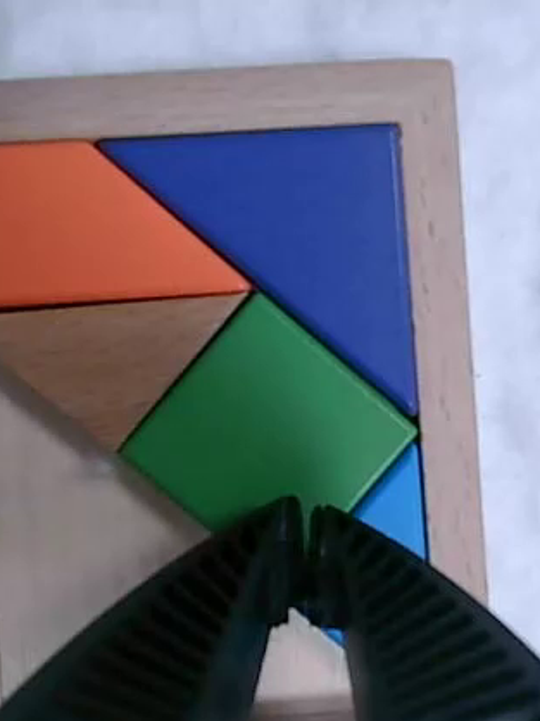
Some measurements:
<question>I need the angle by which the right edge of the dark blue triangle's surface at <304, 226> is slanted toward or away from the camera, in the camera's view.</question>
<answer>away from the camera by 4 degrees</answer>
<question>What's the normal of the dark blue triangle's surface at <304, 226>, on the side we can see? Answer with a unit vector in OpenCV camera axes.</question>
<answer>[0.02, -0.04, -1.00]</answer>
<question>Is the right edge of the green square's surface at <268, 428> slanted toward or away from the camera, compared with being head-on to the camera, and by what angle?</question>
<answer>toward the camera by 1 degree</answer>
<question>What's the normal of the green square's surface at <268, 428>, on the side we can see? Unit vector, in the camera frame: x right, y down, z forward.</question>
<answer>[-0.01, -0.01, -1.00]</answer>
